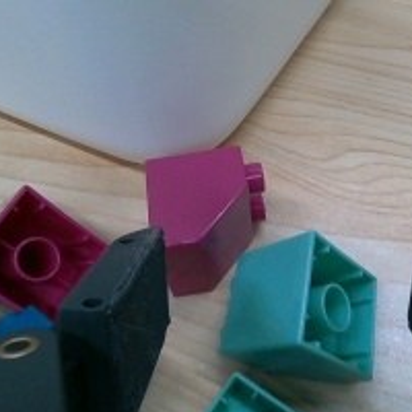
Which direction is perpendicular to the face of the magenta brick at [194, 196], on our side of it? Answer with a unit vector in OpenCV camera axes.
x=-0.12, y=-0.56, z=-0.82
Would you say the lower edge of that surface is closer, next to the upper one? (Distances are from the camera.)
yes
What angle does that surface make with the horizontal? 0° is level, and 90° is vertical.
1°
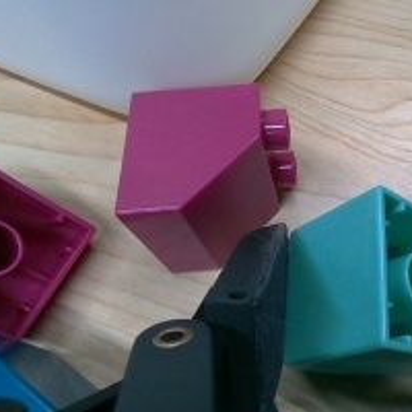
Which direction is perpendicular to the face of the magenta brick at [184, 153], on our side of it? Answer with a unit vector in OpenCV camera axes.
x=-0.23, y=-0.48, z=-0.85
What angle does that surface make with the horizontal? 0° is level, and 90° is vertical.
2°
